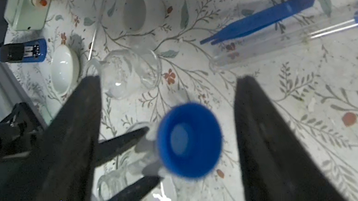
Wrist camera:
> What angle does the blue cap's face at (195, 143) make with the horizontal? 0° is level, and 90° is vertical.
33°.
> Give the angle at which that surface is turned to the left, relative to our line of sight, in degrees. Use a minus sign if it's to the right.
12
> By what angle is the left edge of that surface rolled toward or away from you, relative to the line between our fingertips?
16° away from me.
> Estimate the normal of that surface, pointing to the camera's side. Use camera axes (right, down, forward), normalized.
x=-0.24, y=-0.10, z=-0.97
